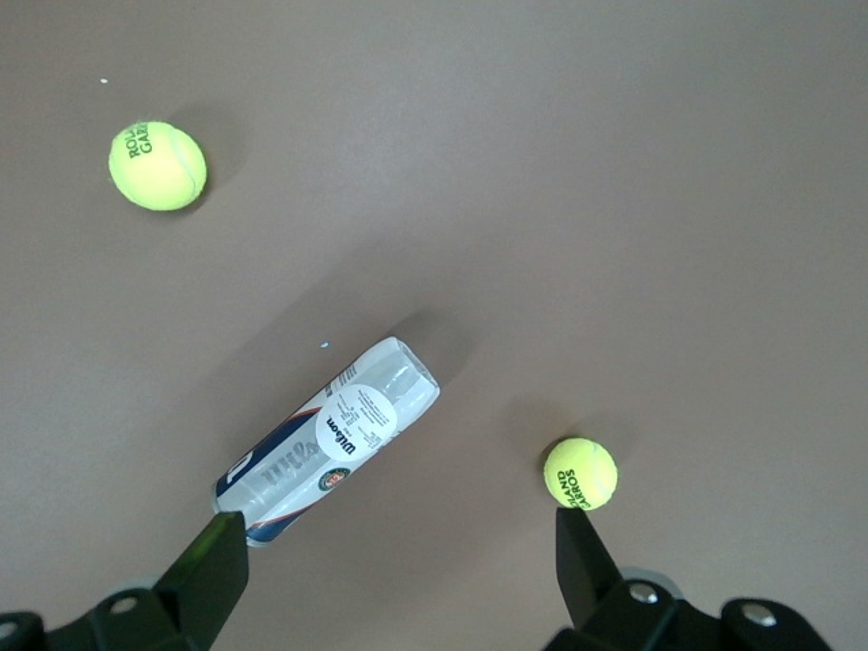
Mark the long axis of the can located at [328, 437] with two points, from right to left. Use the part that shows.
[417, 358] and [228, 527]
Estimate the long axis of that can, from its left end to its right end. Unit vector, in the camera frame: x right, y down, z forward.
[0.74, -0.67, 0.02]
